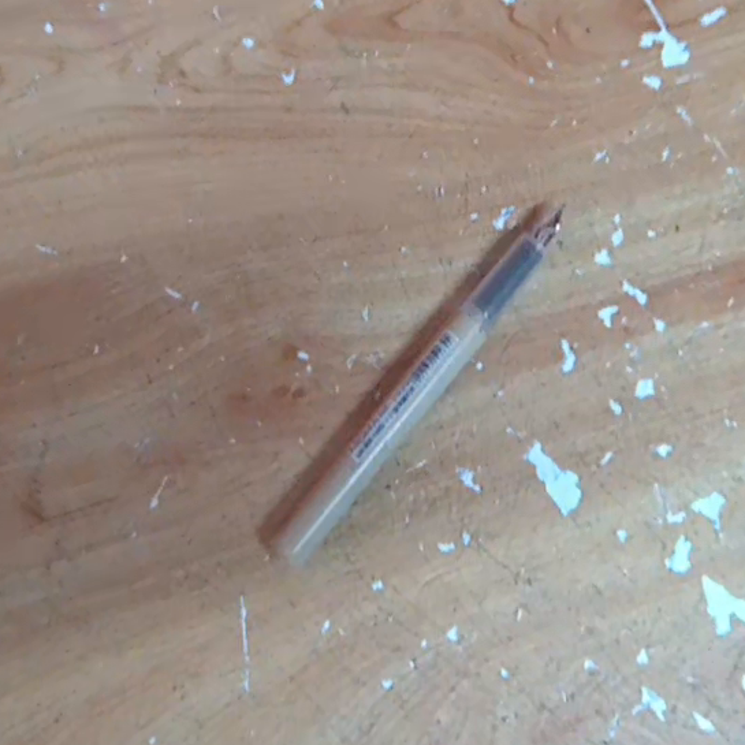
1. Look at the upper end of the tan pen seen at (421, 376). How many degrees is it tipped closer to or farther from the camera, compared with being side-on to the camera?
7 degrees farther.
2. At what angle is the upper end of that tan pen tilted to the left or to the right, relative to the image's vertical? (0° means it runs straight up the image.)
39 degrees right.
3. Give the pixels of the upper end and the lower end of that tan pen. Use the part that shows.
(559, 206) and (277, 554)
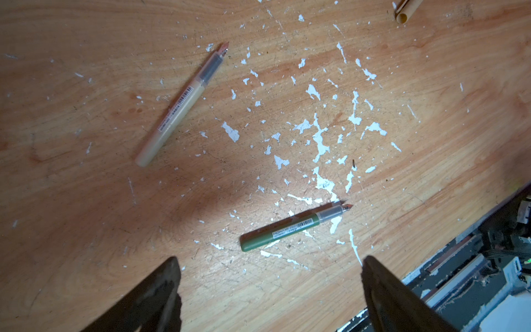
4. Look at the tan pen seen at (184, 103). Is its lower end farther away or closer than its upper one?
Closer.
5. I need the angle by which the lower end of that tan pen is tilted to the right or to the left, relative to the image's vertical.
37 degrees left.
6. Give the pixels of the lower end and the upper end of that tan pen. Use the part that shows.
(138, 165) and (228, 43)
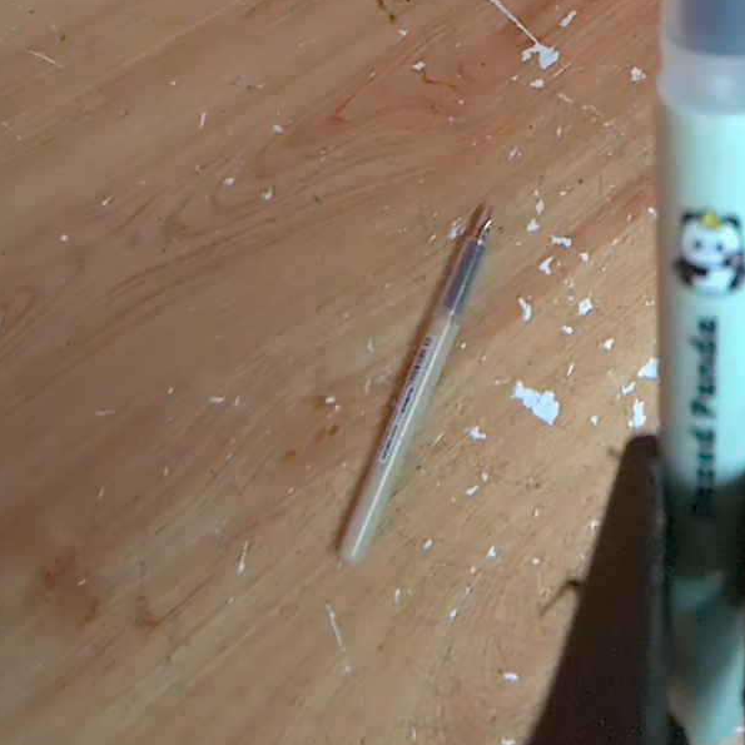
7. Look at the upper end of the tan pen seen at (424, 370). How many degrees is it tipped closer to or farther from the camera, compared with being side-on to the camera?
3 degrees farther.
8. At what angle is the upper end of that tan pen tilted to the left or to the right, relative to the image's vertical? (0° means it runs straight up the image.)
22 degrees right.
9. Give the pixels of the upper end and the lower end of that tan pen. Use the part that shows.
(488, 208) and (348, 562)
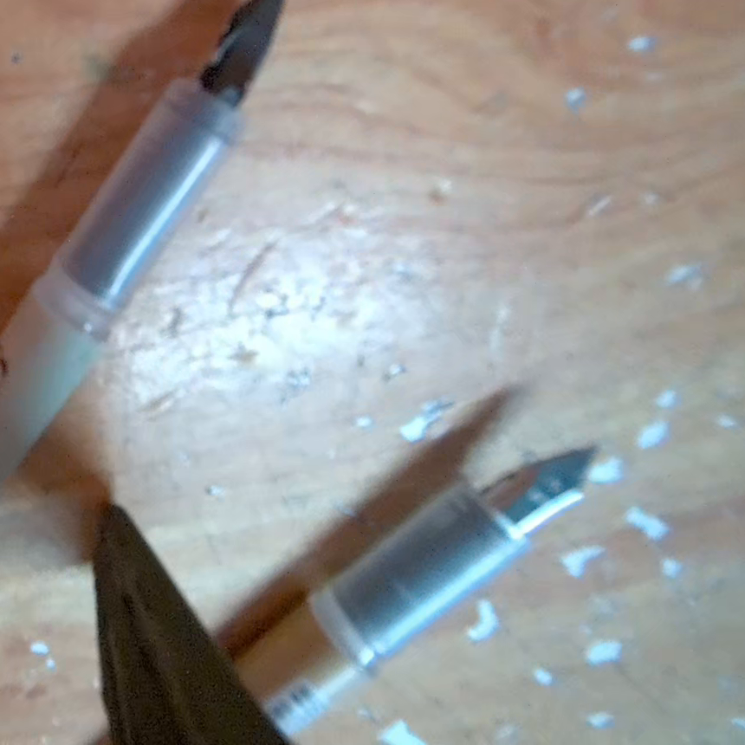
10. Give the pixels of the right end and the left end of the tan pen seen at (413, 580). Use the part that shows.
(588, 446) and (255, 701)
